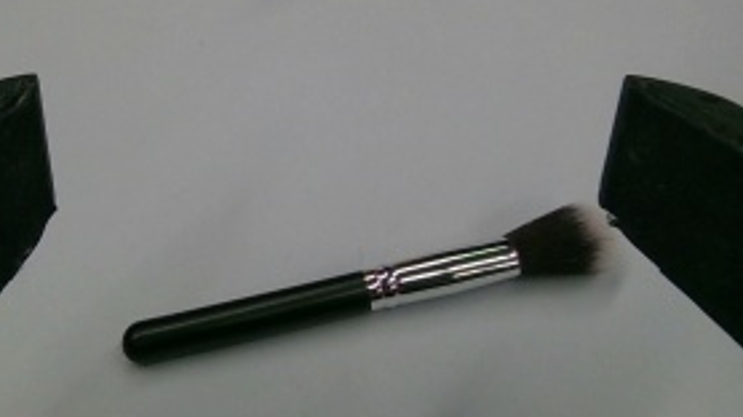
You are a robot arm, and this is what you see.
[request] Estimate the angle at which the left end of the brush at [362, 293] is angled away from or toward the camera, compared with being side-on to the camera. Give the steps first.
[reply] Ends: left [123, 349]; right [609, 233]
Axis, right to left (right, down, forward): (-0.96, 0.23, -0.16)
Result: 8° toward
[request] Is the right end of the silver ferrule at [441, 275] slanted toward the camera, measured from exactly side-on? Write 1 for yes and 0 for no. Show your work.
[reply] Ends: right [518, 257]; left [367, 291]
Axis, left to right (right, down, forward): (0.96, -0.22, 0.14)
Result: 0
